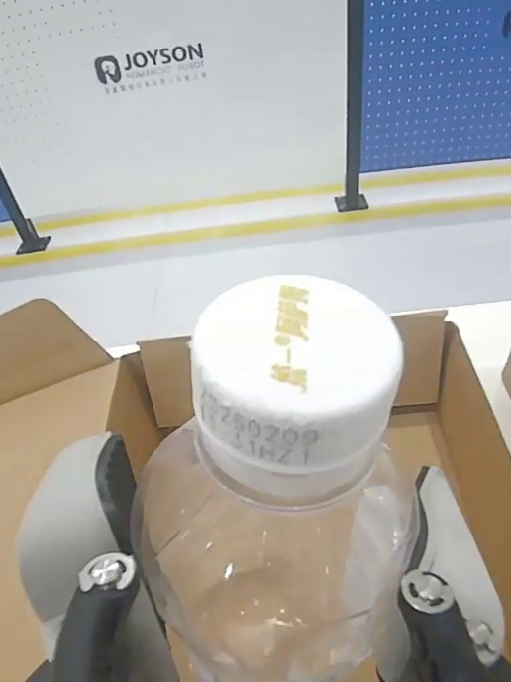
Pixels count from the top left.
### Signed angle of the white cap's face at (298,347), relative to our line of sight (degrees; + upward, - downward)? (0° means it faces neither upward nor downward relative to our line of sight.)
46

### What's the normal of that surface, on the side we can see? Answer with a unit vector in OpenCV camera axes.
[0.01, -0.73, -0.68]

